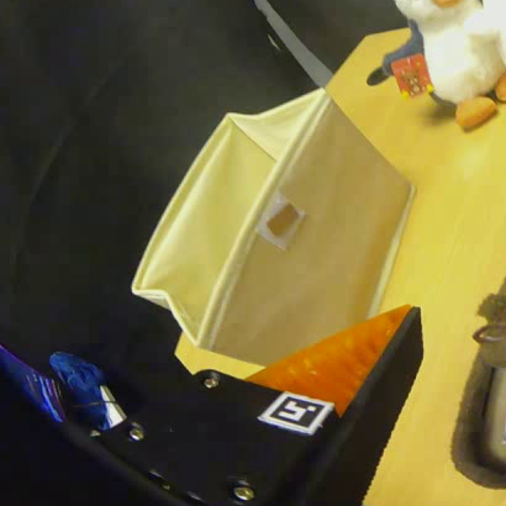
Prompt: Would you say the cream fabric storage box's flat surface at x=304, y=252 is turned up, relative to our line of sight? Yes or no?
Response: no

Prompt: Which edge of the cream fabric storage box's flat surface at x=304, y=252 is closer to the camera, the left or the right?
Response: the left edge

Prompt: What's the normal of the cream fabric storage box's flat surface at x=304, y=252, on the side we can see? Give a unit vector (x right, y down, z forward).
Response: (0.54, 0.14, -0.83)

